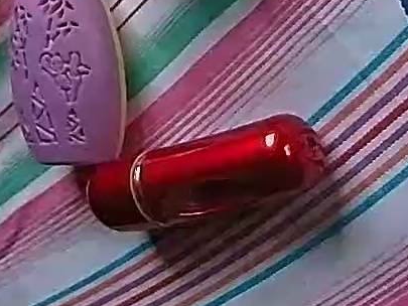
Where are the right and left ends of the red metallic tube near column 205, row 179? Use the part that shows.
column 323, row 144 and column 85, row 203
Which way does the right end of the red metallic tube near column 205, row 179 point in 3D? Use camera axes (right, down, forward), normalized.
(0.85, -0.25, -0.47)
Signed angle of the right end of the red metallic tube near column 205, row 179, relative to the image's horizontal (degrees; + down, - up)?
-14
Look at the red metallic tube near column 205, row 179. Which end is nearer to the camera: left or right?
The right end.
